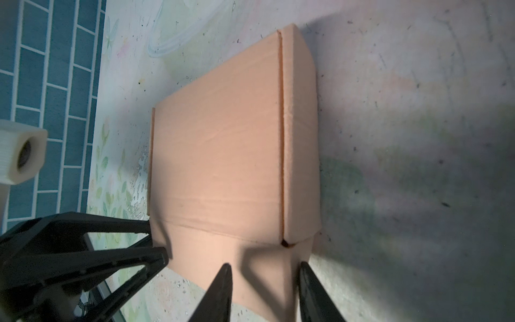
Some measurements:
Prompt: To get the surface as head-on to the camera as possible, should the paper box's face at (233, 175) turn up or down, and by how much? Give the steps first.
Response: Normal (right, down, forward): x=-0.62, y=-0.09, z=-0.78
Result: turn it 3 degrees down

